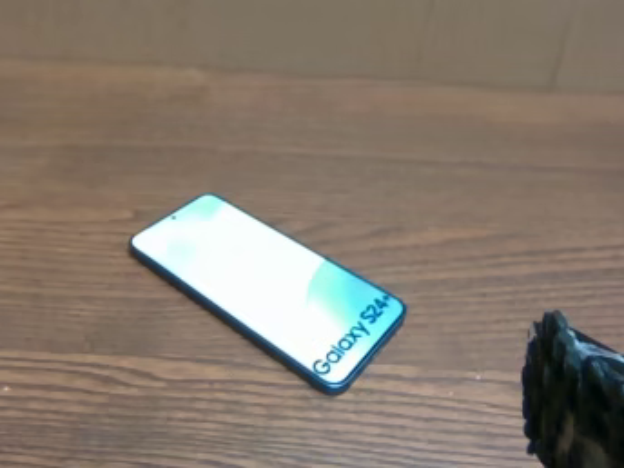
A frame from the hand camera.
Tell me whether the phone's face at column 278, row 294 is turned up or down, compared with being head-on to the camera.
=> Up
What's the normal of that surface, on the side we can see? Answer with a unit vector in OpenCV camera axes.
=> (0.08, -0.76, -0.65)
